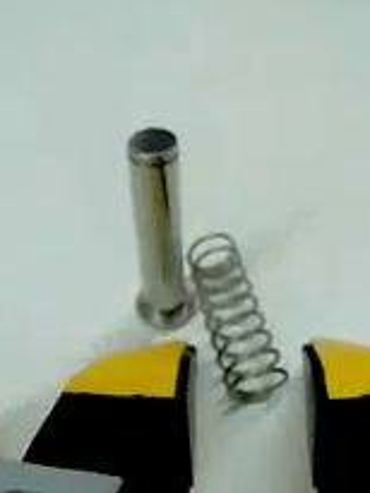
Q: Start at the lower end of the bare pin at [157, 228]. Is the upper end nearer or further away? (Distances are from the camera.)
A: nearer
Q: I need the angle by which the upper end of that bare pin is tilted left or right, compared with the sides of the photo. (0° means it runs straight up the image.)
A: left by 6°
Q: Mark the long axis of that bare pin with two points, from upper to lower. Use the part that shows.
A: [148, 128] and [168, 328]
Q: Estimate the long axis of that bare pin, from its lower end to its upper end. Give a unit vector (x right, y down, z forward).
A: (-0.04, -0.70, -0.72)
